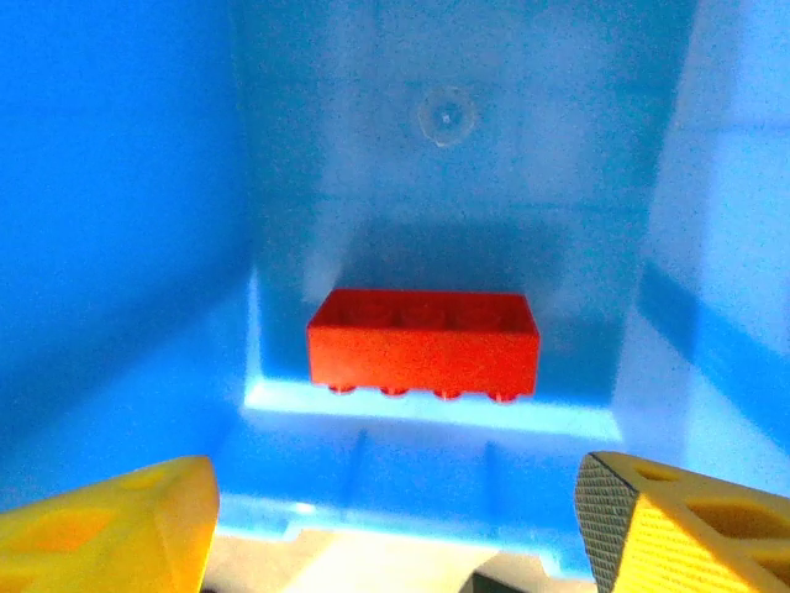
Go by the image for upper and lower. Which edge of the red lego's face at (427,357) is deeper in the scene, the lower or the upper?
Lower.
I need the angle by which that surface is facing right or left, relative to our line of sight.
Left by 4 deg.
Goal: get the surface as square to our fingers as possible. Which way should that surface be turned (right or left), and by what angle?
Turn it right by 7 deg.
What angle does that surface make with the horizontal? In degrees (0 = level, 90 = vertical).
1 deg.
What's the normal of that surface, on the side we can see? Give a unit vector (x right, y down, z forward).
[-0.13, 0.34, -0.93]
